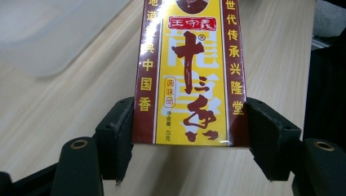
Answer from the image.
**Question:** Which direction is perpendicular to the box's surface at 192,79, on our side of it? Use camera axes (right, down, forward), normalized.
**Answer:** x=-0.01, y=-0.29, z=-0.96

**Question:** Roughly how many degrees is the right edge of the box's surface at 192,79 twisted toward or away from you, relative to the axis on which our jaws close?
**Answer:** 0 degrees

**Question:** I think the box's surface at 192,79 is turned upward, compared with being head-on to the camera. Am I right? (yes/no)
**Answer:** yes

